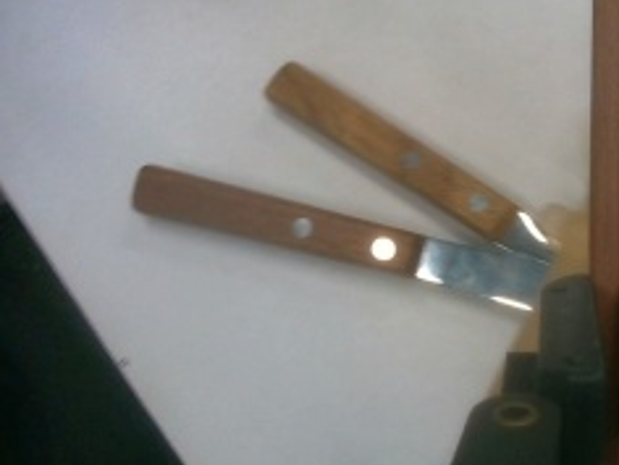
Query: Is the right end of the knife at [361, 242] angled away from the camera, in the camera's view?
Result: Nope.
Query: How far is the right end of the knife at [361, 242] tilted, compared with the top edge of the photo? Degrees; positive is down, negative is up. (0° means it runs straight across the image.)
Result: 14
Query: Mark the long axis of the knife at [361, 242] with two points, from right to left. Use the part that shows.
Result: [542, 288] and [136, 185]
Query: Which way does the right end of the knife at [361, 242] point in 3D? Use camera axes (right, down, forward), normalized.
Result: x=0.84, y=0.22, z=-0.50
